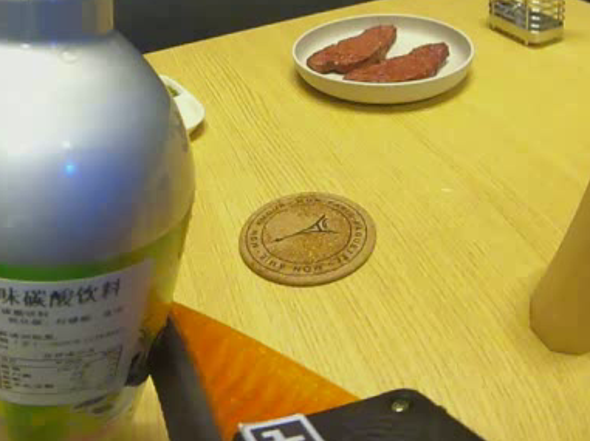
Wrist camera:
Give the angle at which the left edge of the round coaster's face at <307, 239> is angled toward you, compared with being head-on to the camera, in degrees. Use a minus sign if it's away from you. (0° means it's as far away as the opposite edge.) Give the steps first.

Normal (right, down, forward): x=0.04, y=-0.73, z=-0.68
Result: 5

